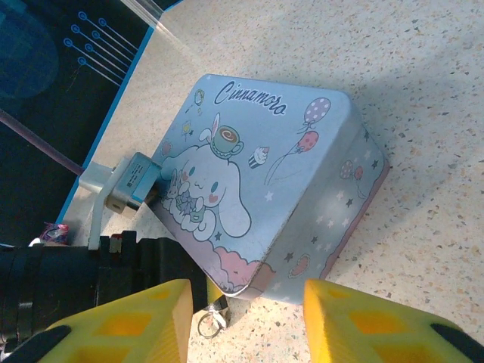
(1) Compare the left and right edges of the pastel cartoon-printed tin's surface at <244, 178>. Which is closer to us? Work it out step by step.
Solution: Normal (right, down, forward): (-0.63, -0.38, -0.67)
Result: Right
